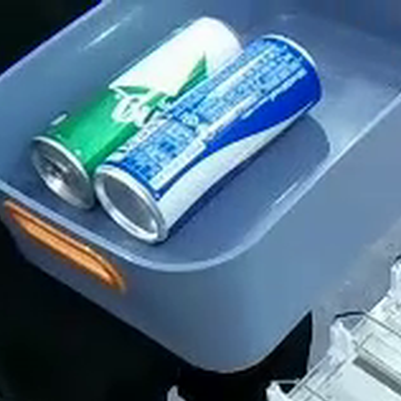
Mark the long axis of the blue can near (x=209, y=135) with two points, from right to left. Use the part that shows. (x=310, y=56) and (x=113, y=217)
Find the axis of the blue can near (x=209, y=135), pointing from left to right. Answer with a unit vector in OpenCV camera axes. [0.68, -0.61, 0.41]
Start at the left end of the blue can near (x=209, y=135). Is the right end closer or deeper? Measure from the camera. deeper
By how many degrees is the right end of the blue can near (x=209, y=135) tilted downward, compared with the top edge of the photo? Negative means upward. -39
